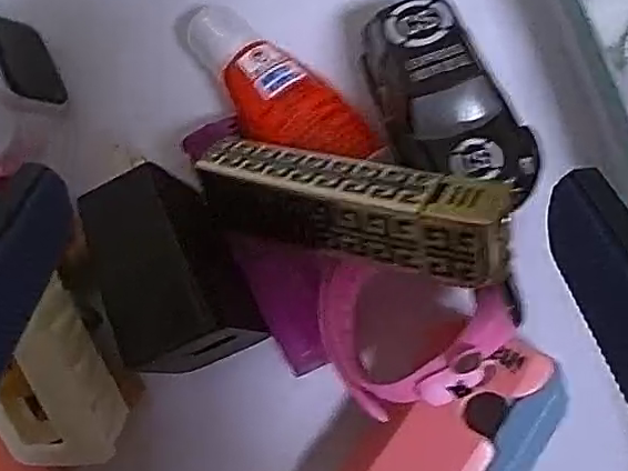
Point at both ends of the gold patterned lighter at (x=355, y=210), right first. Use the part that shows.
(x=517, y=242) and (x=193, y=170)
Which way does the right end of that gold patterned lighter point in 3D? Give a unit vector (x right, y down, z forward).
x=0.84, y=0.23, z=-0.49
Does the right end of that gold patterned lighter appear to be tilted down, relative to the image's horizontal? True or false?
True
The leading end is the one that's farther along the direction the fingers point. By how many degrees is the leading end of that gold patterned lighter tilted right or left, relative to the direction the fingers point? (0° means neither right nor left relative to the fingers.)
57 deg left
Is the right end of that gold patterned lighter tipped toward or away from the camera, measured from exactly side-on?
Toward the camera
